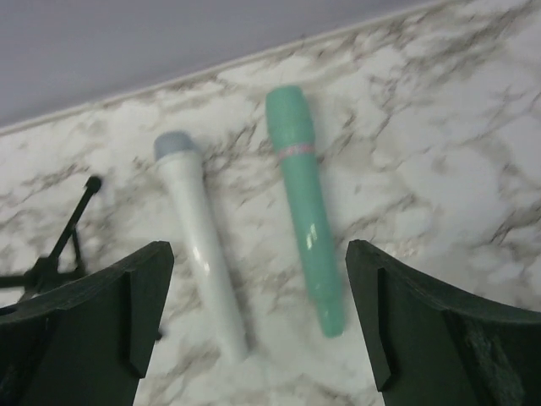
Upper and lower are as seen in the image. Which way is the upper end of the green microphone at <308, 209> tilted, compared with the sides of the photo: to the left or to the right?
Left

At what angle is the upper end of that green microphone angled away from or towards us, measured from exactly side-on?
Away by 4°

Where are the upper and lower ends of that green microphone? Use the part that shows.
<283, 86> and <333, 336>

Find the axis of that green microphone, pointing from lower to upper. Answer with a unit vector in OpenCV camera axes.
(-0.19, -0.98, 0.10)

